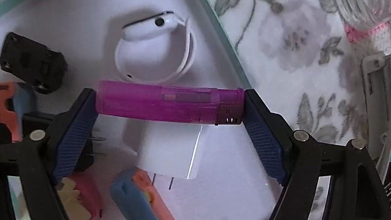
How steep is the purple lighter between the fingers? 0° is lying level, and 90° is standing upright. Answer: 2 deg
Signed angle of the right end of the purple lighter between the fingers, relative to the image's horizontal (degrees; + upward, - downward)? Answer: -5
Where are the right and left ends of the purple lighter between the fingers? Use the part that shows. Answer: (243, 108) and (96, 95)
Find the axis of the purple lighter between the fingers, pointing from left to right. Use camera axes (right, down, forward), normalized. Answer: x=0.99, y=0.07, z=0.10
